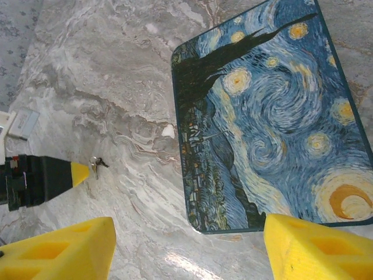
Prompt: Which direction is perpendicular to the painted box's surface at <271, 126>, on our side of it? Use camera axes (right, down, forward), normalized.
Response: (-0.52, -0.19, -0.83)

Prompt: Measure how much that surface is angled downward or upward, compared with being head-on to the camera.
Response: 15° upward

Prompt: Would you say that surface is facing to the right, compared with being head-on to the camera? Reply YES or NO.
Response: NO

